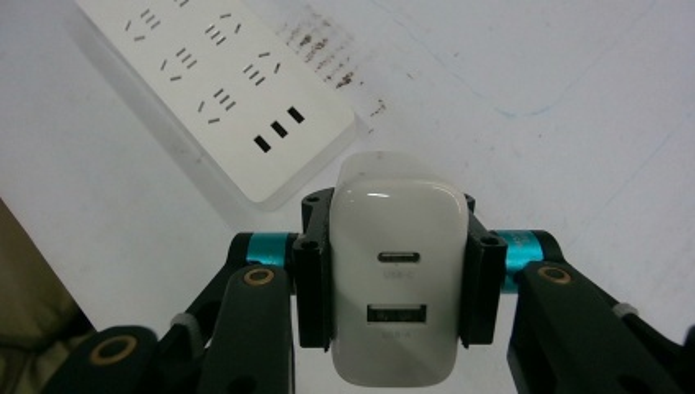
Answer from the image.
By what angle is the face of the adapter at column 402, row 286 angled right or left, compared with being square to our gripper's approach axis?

left by 1 deg

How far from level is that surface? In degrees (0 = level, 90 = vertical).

26 deg

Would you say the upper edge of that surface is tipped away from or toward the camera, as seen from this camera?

toward

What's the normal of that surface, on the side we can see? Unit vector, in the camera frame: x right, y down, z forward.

x=-0.01, y=0.24, z=-0.97

